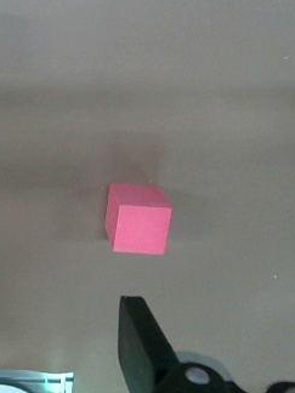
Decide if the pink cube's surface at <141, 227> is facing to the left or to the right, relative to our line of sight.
Right.
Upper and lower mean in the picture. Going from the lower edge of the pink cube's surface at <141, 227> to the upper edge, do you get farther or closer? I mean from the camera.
Closer.
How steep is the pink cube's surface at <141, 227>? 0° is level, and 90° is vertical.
1°.
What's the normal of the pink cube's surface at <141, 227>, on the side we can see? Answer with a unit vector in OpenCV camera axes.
(0.22, 0.43, -0.87)
